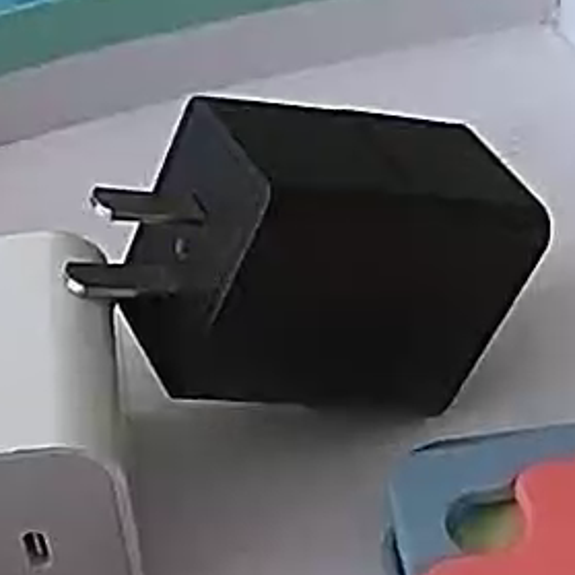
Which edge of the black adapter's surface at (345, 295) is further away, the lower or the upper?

Lower.

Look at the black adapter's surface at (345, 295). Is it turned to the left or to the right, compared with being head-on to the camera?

Right.

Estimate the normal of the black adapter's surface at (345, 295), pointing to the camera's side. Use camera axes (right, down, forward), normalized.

x=0.37, y=0.62, z=-0.69

